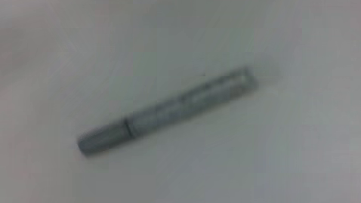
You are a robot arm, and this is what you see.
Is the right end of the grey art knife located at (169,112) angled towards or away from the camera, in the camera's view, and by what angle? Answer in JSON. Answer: {"direction": "towards", "degrees": 7}
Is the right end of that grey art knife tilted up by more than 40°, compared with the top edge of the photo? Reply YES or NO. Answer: NO
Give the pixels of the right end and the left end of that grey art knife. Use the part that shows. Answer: (254,75) and (79,150)
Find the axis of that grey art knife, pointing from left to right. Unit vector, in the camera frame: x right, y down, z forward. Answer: (0.91, -0.40, -0.09)
